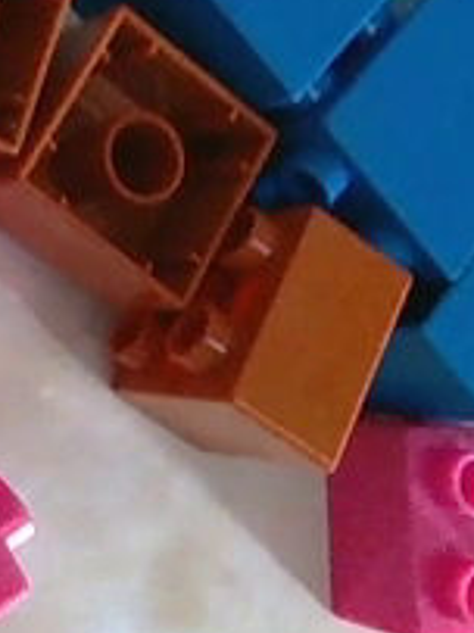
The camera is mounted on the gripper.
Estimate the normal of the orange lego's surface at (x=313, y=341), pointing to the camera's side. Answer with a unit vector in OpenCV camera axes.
(0.56, -0.02, -0.83)
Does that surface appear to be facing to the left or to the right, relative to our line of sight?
right
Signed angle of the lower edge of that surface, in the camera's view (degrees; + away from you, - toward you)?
-1
